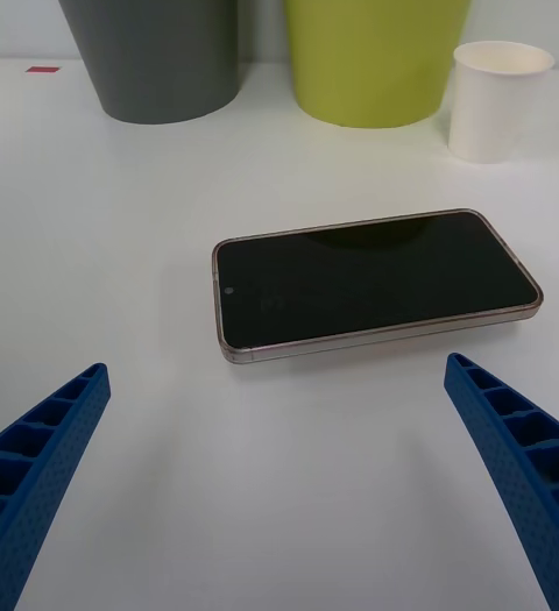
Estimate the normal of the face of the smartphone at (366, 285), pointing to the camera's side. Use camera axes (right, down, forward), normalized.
x=-0.03, y=-0.64, z=-0.77
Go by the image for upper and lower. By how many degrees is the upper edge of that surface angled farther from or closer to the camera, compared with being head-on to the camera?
farther from the camera by 43°
